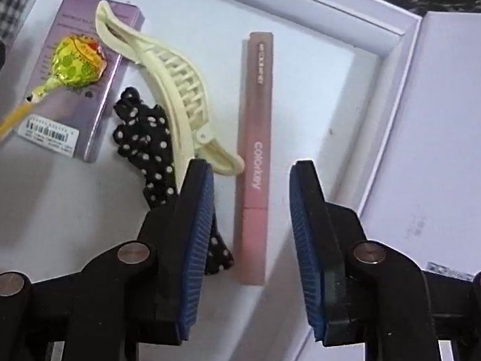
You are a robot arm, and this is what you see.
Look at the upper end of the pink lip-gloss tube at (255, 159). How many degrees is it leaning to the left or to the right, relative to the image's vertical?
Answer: Right by 2 degrees.
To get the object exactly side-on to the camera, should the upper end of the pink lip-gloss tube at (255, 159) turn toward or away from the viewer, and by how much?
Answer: Turn it toward the viewer by 3 degrees.
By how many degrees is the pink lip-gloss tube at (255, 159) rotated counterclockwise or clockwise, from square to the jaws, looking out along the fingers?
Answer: CW by 2 degrees.
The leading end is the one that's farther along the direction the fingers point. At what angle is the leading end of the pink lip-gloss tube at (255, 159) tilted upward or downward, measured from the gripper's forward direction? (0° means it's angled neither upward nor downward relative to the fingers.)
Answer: Up by 59 degrees.
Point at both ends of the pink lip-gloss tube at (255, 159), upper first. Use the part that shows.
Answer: (260, 32) and (250, 286)
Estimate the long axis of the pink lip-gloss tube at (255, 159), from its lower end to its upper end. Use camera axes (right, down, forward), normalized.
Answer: (0.04, -1.00, 0.00)
